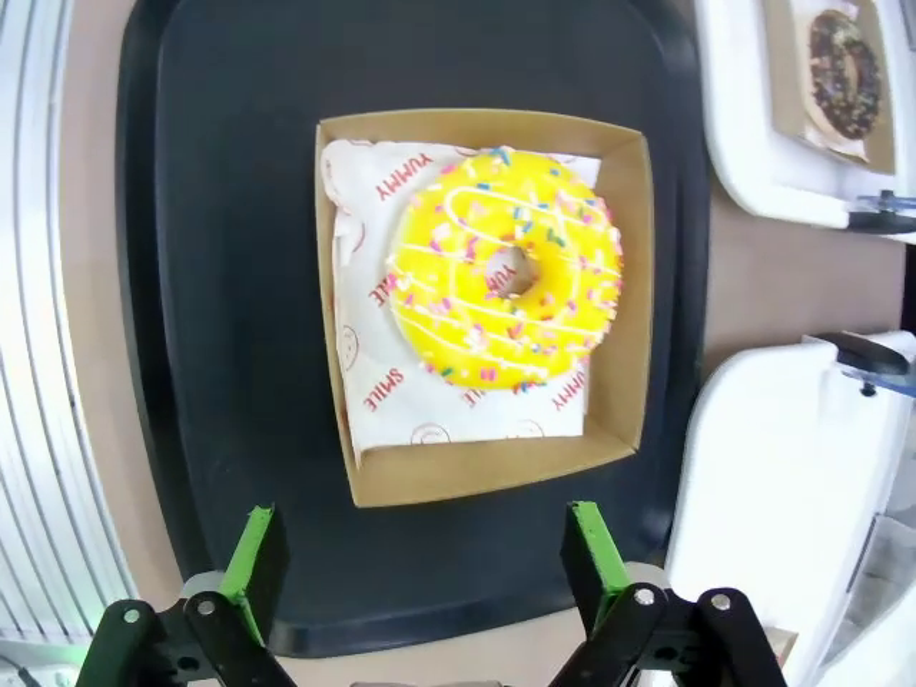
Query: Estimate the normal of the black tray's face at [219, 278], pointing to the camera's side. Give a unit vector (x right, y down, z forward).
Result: [0.27, 0.20, -0.94]
